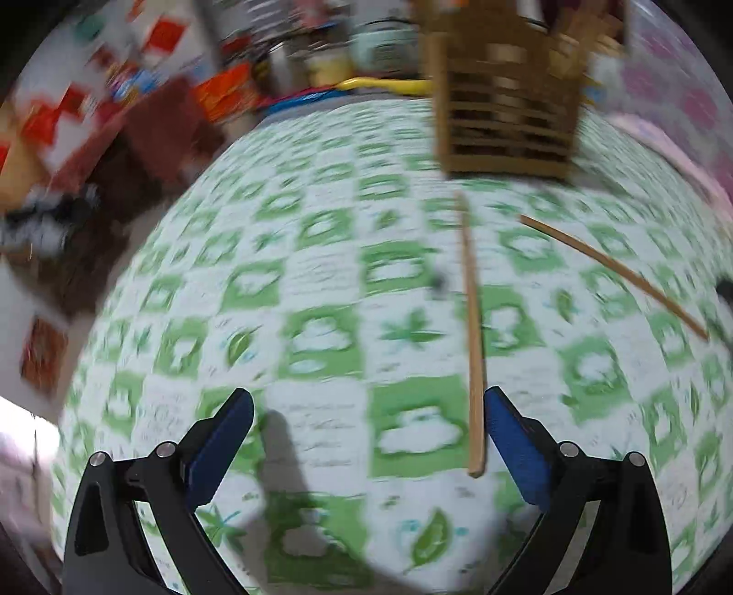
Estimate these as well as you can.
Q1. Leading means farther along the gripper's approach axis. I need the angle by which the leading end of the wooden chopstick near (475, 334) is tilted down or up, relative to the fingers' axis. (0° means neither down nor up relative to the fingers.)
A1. 39° up.

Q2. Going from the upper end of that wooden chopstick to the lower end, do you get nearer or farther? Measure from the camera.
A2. Nearer.

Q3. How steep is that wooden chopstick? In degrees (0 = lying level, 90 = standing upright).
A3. 0°.

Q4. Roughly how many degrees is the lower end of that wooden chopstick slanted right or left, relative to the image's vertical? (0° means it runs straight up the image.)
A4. 3° right.

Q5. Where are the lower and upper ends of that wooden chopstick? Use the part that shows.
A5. (473, 477) and (458, 192)

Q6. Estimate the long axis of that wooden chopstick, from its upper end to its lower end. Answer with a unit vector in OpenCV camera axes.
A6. [-0.16, 0.77, -0.61]

